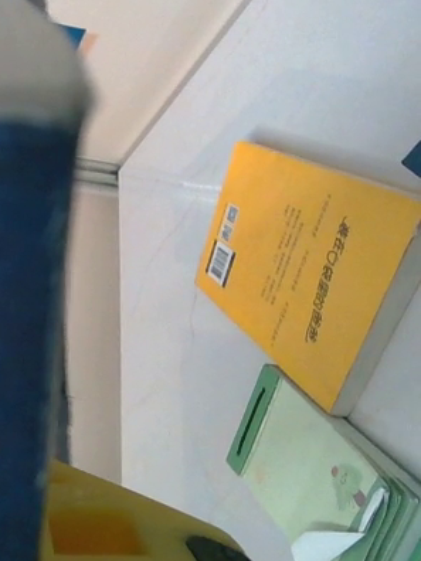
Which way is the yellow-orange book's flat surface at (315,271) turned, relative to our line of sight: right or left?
left
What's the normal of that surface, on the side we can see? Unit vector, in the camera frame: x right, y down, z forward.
x=-0.86, y=-0.11, z=-0.49
